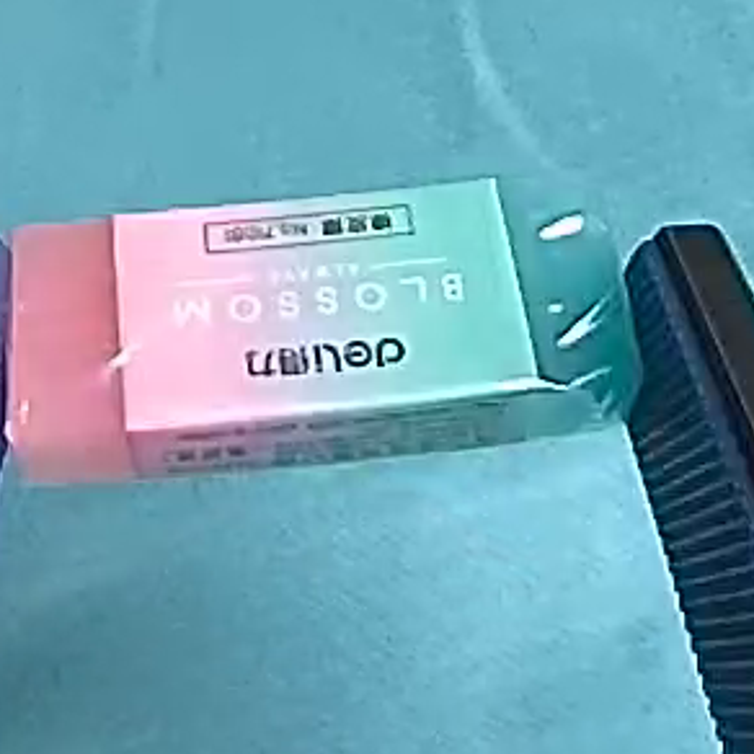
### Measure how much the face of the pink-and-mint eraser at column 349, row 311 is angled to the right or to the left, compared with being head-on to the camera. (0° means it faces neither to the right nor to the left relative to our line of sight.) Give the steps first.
Normal (right, down, forward): [0.03, -0.41, -0.91]
Result: 1 degree to the right

